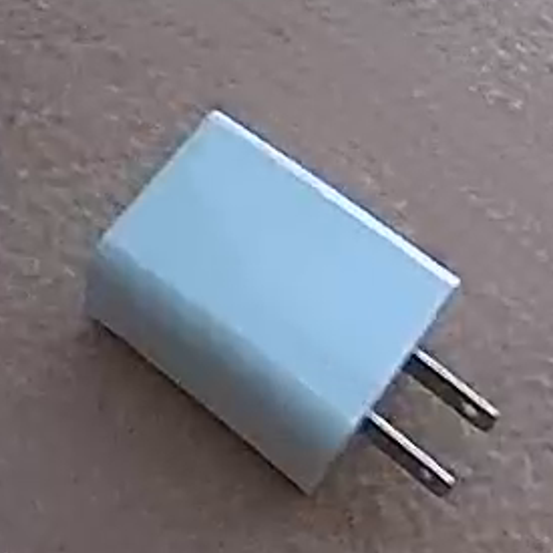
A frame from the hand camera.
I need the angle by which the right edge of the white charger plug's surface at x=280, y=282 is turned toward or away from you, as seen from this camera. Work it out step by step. Normal (right, down, forward): [0.11, -0.42, -0.90]
Result: away from me by 7°
